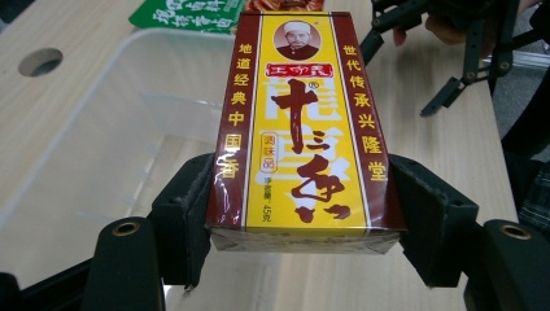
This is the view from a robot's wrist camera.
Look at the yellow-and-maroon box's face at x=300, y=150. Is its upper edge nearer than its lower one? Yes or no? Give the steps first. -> Normal (right, down, forward): (0.00, -0.53, -0.85)
Result: No.
